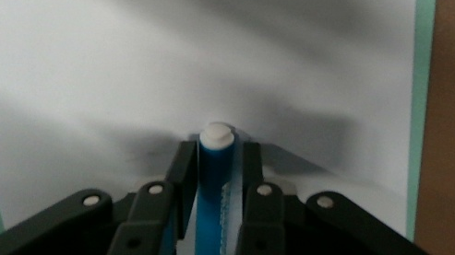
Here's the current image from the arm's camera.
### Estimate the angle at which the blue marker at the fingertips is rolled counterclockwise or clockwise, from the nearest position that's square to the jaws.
4 degrees clockwise.

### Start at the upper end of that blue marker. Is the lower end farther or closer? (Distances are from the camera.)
Farther.

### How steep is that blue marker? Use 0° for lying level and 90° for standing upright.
0 degrees.

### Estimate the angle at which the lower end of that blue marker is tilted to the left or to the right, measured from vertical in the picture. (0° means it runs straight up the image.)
3 degrees to the left.

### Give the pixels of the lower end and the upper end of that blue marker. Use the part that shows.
column 211, row 254 and column 217, row 123

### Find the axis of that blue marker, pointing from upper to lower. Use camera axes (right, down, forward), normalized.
(-0.05, 0.87, 0.50)

